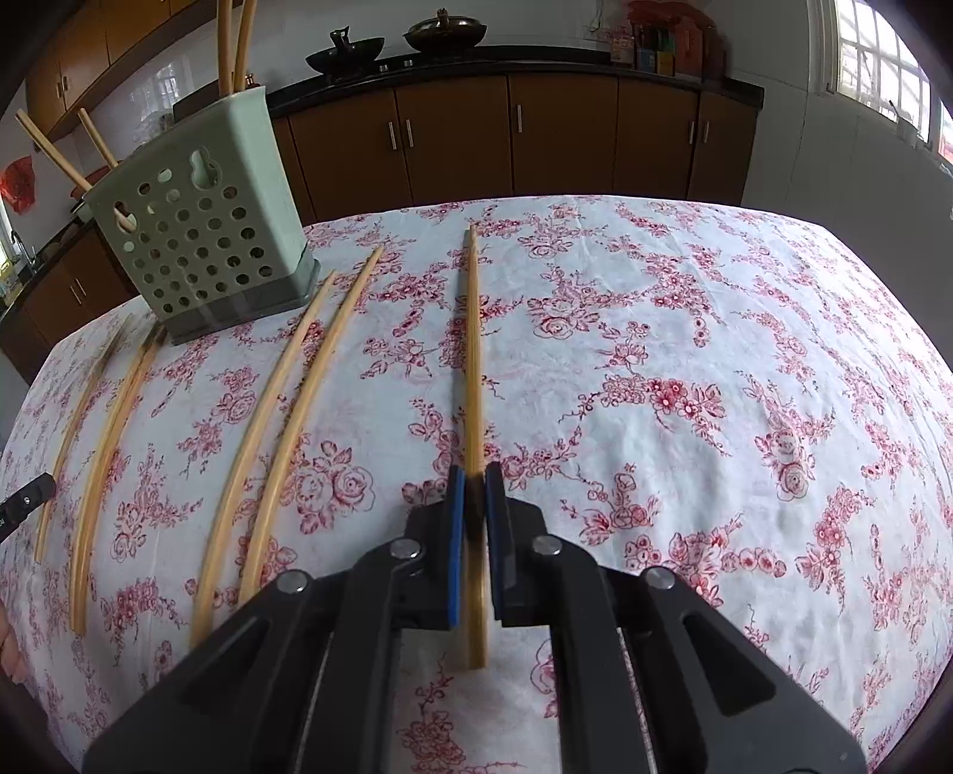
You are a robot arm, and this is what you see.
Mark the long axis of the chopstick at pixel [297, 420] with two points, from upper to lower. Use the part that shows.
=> [379, 245] and [243, 605]
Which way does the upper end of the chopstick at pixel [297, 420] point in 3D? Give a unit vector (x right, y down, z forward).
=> (0.06, -0.77, 0.64)
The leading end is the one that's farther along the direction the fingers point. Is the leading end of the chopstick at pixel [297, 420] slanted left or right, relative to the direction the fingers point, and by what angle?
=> right by 4°
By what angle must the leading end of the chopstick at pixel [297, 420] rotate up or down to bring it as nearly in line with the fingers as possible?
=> turn it down by 36°
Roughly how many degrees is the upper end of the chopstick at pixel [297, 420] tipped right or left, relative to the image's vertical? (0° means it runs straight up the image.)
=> right by 21°
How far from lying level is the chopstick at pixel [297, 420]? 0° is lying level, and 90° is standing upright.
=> 0°
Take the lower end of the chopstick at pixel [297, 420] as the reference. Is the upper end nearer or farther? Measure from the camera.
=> farther
